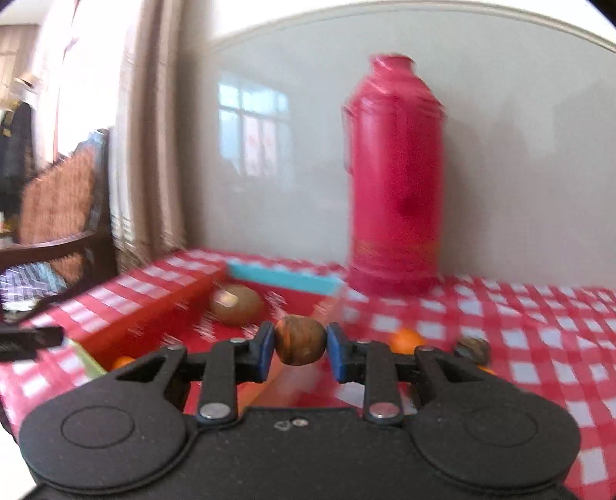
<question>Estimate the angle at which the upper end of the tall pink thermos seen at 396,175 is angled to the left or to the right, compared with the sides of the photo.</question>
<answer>0°</answer>
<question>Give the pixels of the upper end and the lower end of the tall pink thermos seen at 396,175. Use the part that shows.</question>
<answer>390,54 and 389,298</answer>
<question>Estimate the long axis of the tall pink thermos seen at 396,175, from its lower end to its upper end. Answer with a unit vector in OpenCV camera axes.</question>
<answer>(-0.03, -0.95, -0.30)</answer>
